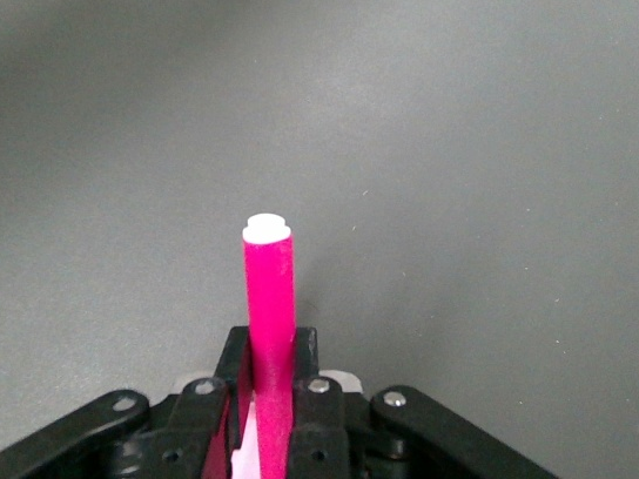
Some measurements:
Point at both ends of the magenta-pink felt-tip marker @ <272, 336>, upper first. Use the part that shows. <269, 214> and <276, 478>
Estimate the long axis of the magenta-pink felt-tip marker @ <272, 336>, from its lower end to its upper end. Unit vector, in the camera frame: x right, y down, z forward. x=0.00, y=-0.97, z=-0.26
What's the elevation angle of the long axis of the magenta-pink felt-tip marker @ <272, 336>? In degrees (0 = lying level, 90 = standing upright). 31°
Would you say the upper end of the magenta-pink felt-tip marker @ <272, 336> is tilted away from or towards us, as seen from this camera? towards
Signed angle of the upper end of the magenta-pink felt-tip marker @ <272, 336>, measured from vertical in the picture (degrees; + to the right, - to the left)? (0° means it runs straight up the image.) -1
